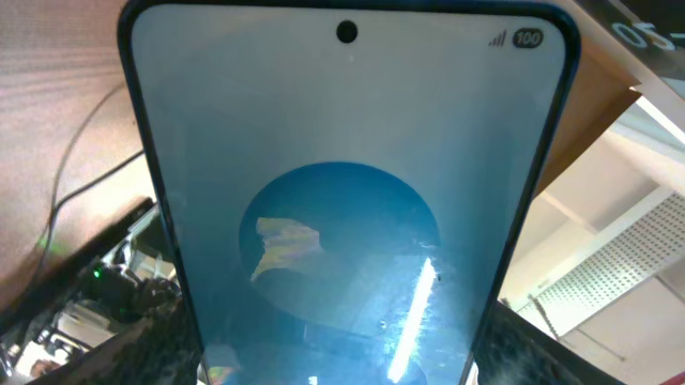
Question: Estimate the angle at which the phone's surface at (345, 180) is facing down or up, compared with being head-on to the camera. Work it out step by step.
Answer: Normal (right, down, forward): (-0.03, 0.44, -0.90)
Result: 24 degrees down.

